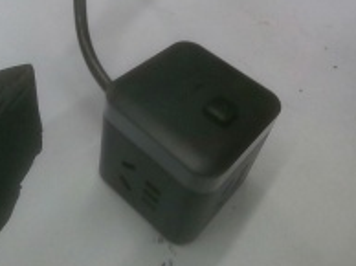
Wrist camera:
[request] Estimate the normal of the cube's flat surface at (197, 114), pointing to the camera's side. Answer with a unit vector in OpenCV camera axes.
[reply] x=0.18, y=-0.60, z=-0.78
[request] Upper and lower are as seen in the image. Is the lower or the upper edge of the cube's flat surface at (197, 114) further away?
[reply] upper
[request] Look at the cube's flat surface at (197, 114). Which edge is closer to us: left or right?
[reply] left
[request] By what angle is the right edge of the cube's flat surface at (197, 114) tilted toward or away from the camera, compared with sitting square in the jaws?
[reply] away by 10°
